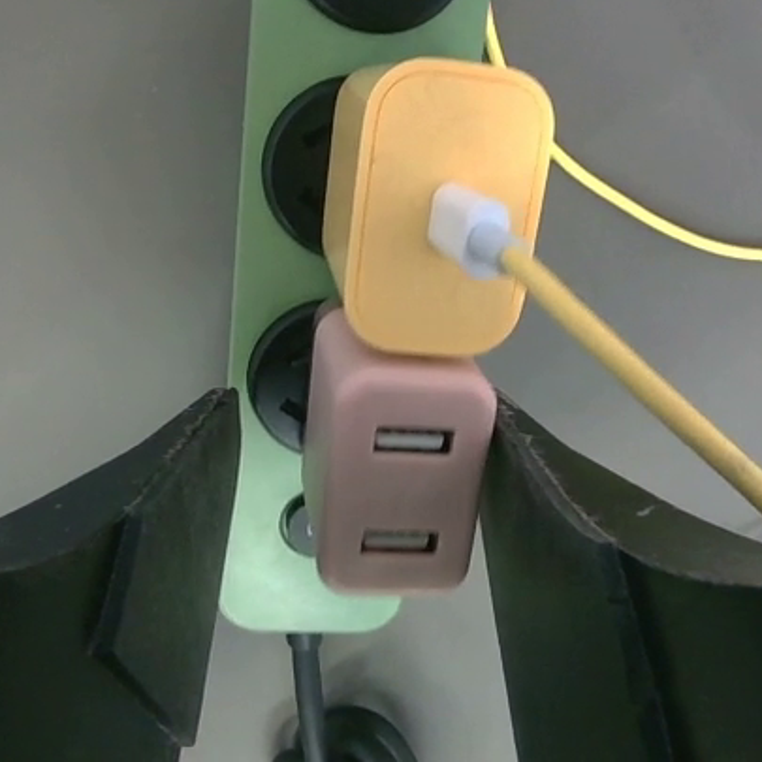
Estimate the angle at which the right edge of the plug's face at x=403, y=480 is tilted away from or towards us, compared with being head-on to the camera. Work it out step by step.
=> Normal (right, down, forward): (0.11, 0.39, -0.92)
Result: 9 deg away from us
